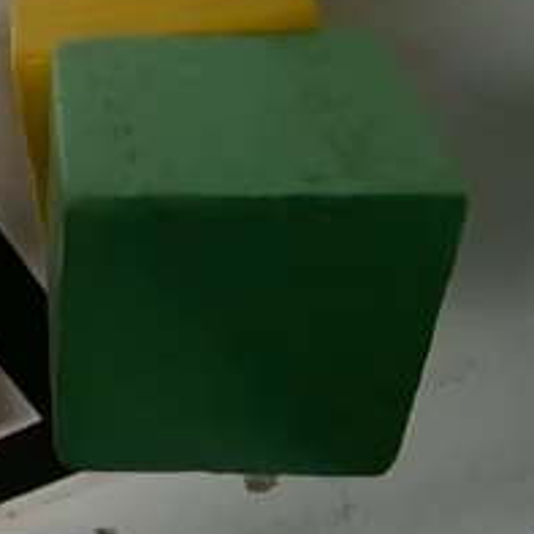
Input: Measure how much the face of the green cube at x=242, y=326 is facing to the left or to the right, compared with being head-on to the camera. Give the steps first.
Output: Normal (right, down, forward): (0.18, 0.55, -0.81)
Result: Right by 11 deg
